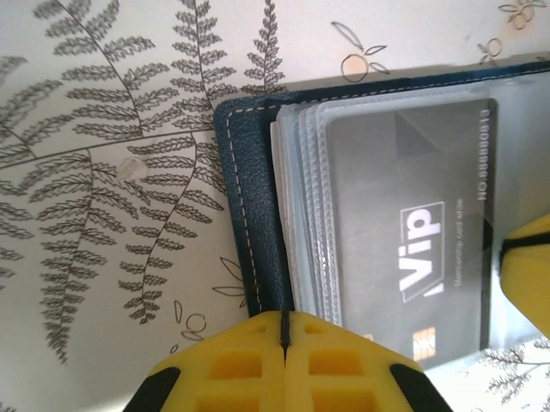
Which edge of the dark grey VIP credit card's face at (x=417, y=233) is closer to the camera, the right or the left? The left edge
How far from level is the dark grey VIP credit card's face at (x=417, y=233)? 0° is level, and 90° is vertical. 2 deg
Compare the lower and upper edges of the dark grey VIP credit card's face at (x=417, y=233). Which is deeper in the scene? The lower edge
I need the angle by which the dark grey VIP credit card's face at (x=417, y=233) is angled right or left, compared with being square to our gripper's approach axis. 18 deg right
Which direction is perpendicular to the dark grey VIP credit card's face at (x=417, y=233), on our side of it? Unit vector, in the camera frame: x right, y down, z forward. x=0.28, y=0.15, z=-0.95
